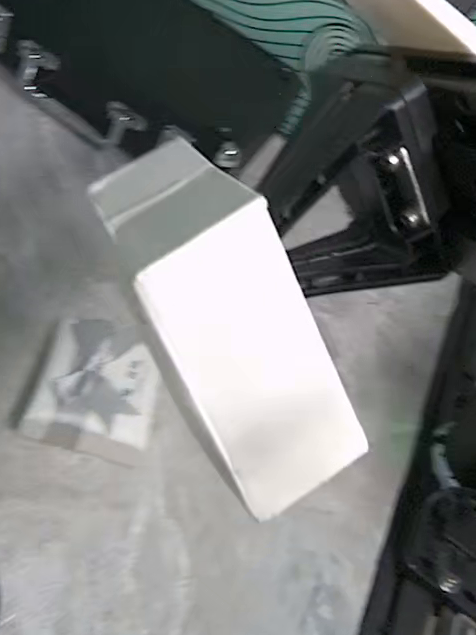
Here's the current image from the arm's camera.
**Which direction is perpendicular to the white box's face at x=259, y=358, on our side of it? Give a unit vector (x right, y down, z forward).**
(0.33, 0.31, -0.89)

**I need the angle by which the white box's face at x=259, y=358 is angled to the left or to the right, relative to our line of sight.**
to the right by 22 deg

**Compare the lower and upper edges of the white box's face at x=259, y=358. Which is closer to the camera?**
the upper edge

